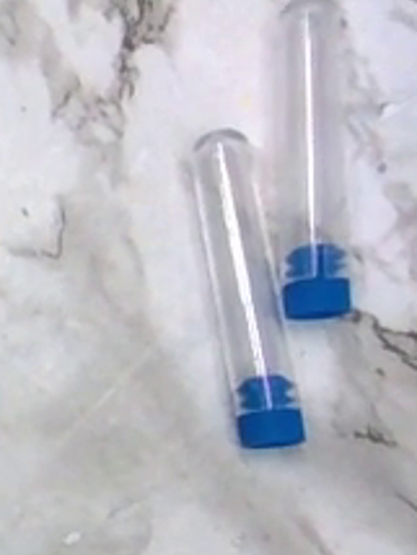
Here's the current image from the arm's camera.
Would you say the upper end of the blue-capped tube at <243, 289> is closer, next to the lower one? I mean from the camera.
no

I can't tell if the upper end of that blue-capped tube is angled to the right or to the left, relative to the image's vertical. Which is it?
to the left

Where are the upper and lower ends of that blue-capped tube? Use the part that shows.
<215, 131> and <271, 447>

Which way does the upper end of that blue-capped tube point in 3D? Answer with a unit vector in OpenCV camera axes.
x=-0.17, y=-0.95, z=0.28

